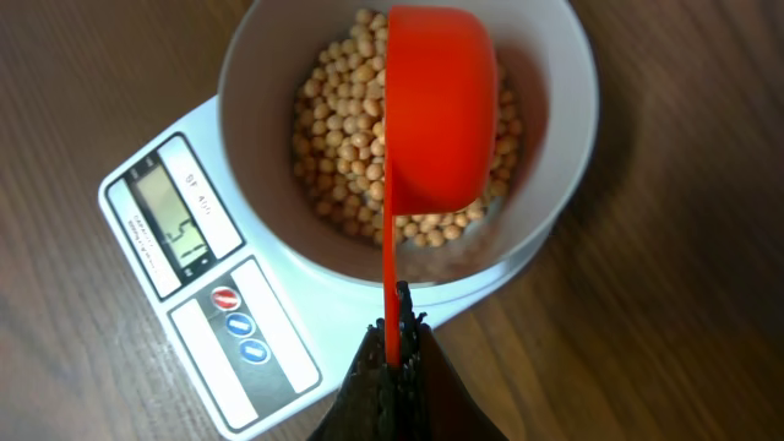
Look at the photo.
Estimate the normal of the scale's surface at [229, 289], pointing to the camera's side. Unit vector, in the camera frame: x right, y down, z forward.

x=-0.17, y=-0.02, z=-0.99

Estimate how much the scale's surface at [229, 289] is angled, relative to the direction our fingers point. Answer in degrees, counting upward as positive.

26

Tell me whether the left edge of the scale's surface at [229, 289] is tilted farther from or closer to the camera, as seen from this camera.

farther

